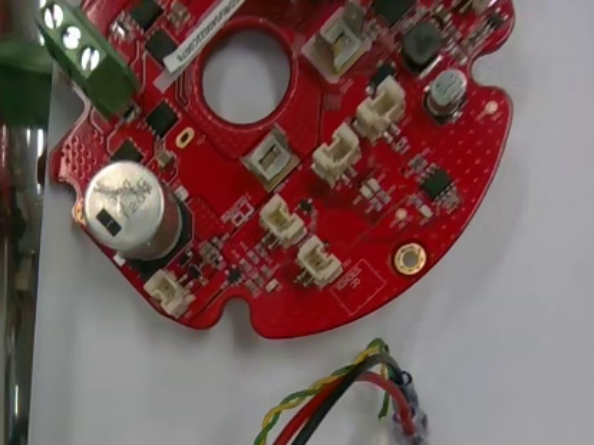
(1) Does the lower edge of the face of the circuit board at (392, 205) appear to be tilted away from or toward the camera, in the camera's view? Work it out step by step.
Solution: Normal (right, down, forward): [-0.05, -0.22, -0.97]
Result: toward
